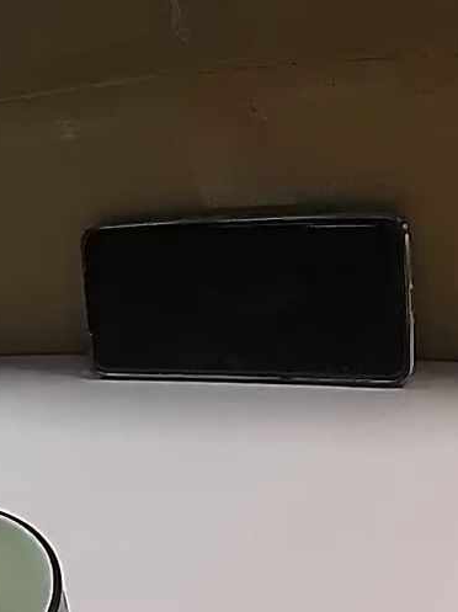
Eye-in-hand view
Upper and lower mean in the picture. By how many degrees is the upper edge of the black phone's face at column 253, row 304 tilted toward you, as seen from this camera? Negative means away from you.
5
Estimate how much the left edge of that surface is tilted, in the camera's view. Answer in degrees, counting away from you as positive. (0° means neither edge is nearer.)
18
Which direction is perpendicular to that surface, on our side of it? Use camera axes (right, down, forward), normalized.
[-0.34, 0.09, -0.94]
